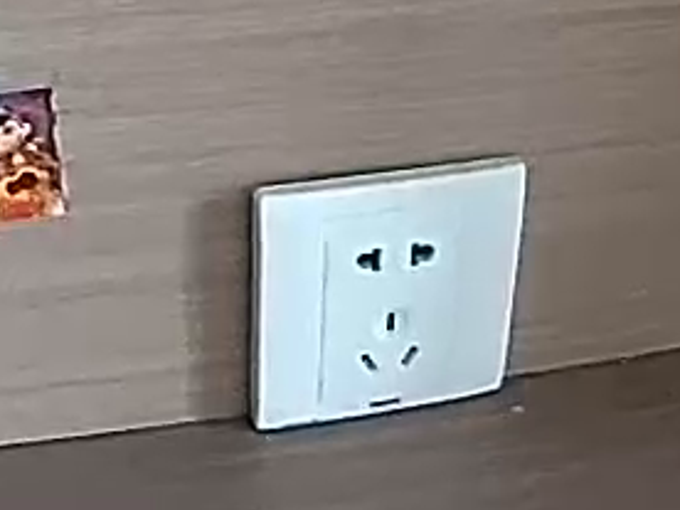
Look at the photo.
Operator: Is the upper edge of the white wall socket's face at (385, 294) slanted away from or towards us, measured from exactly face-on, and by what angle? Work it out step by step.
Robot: Normal (right, down, forward): x=0.30, y=0.49, z=-0.82
Result: 32 degrees towards us
